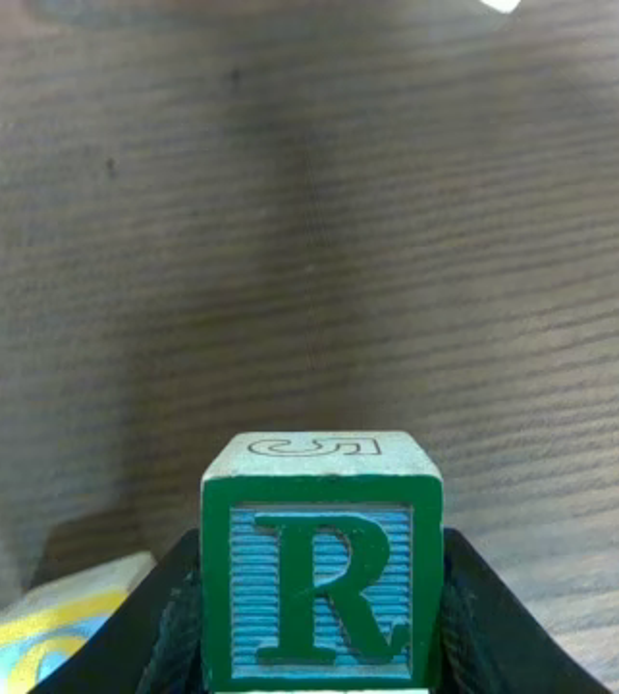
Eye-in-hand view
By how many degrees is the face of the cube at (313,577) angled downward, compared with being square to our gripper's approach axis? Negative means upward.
-29

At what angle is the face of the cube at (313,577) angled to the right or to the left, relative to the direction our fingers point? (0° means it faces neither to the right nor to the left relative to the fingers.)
to the left by 1°

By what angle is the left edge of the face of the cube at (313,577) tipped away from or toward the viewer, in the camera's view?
0°

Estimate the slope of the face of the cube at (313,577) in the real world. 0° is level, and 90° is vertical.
7°

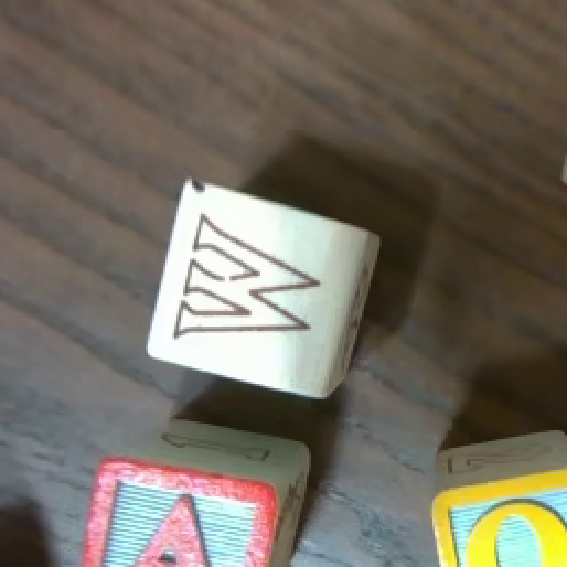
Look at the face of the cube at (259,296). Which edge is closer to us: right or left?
the right edge

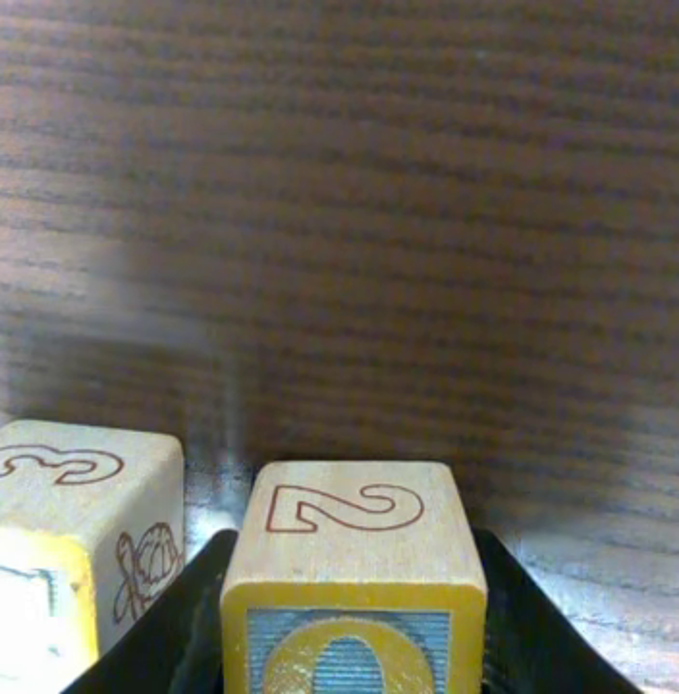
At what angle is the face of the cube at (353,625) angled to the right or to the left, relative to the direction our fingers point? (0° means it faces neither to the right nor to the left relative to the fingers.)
to the right by 2°

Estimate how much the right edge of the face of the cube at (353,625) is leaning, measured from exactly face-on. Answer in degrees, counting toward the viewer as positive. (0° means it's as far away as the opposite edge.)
-3

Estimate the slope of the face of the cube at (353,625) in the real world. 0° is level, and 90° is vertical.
11°

